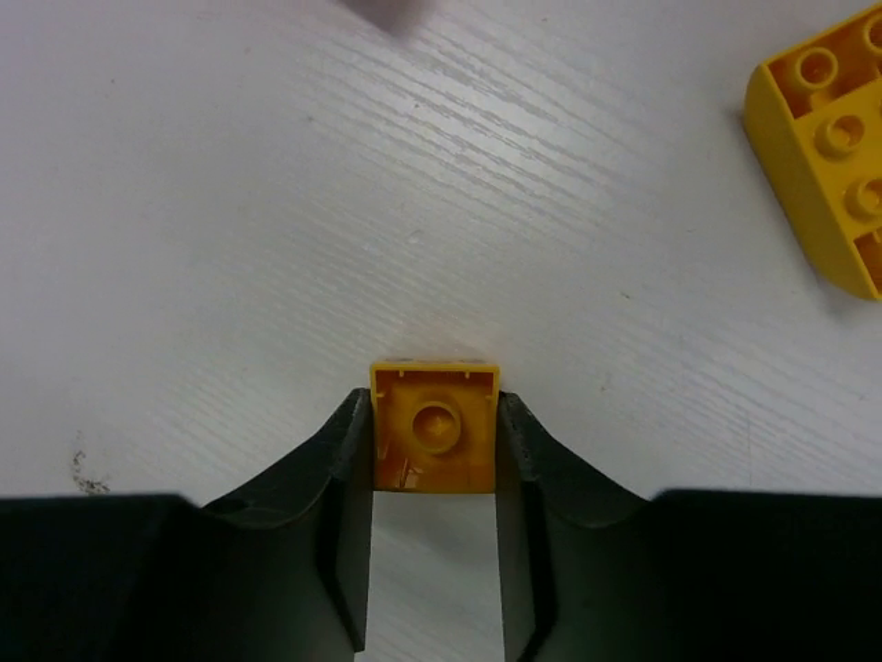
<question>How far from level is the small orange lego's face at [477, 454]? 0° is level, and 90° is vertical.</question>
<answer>7 deg.</answer>
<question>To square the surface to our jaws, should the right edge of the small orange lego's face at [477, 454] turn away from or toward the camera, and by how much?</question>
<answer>Turn it 1 deg toward the camera.</answer>
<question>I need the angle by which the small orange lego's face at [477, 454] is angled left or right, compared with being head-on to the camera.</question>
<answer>4 deg right.</answer>
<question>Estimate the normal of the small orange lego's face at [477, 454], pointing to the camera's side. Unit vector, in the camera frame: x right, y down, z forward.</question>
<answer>x=0.00, y=-0.04, z=-1.00</answer>
